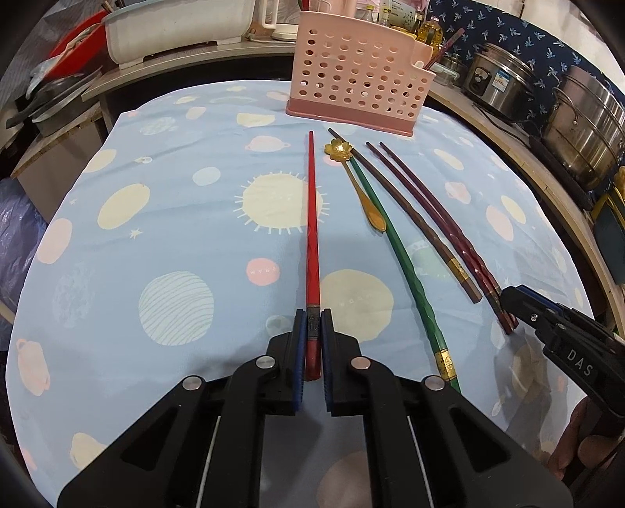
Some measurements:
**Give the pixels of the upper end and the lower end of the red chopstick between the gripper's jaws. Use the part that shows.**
(311, 131) and (314, 380)

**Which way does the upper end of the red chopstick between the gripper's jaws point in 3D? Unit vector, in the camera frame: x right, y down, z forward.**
(-0.01, -0.81, 0.59)

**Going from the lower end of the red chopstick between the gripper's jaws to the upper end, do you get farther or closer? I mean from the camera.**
Farther

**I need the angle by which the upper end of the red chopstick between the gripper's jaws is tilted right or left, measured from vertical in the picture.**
Left by 1 degree

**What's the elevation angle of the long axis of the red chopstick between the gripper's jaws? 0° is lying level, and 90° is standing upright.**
2 degrees

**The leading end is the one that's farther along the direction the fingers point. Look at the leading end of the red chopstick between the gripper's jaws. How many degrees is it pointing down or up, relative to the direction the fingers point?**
Up by 38 degrees

